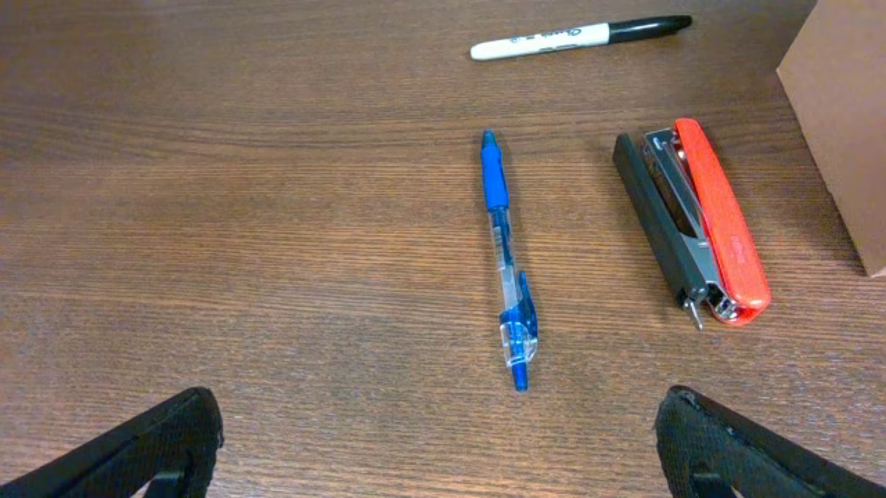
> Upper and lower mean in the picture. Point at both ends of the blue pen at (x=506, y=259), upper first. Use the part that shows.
(x=485, y=130) and (x=528, y=390)
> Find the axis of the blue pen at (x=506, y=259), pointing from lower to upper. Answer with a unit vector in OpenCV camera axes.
[-0.08, -0.87, 0.49]
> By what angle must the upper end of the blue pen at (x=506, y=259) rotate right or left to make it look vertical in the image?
Turn it 10 deg right
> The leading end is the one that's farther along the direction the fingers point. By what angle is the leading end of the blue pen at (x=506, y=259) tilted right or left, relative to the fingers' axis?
6 deg left
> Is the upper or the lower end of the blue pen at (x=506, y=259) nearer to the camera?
The lower end
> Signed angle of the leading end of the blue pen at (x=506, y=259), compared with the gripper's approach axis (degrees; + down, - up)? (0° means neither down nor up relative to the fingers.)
-35
